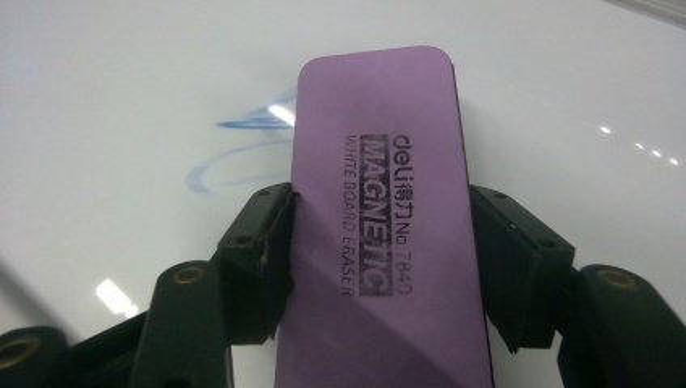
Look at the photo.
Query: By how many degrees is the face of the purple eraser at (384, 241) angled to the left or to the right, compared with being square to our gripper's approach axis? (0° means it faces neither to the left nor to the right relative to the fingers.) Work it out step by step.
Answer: Normal (right, down, forward): (-0.15, -0.31, -0.94)
Fingers: (-0.01, -0.31, 0.95)
Result: 11 degrees left
